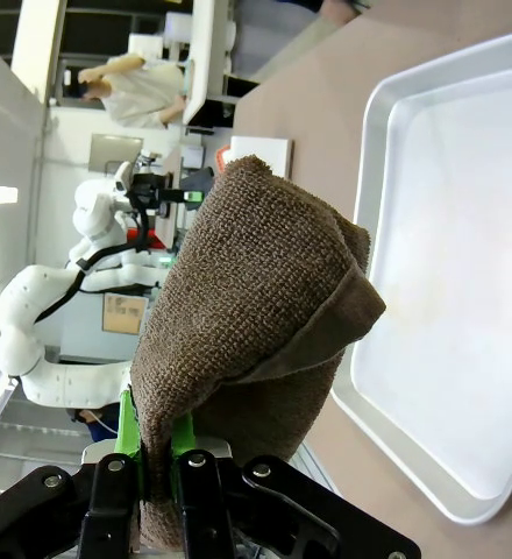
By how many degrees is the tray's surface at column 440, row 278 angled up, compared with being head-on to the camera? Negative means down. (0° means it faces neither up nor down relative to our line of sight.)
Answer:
8
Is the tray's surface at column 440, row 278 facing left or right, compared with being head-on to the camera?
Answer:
Left.
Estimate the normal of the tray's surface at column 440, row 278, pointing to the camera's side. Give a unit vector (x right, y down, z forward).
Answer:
x=-0.94, y=-0.09, z=-0.33
